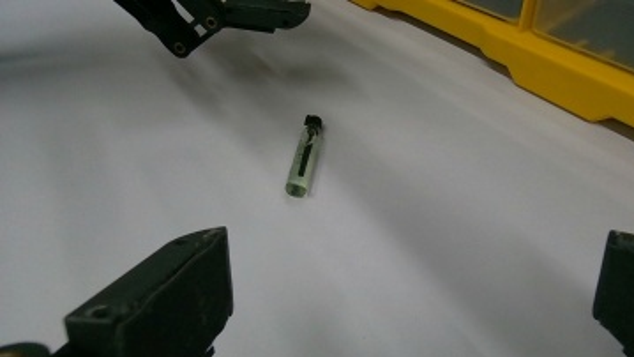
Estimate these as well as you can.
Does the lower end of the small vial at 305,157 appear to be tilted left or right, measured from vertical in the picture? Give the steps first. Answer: Ends: lower 293,196; upper 317,116
Result: Left.
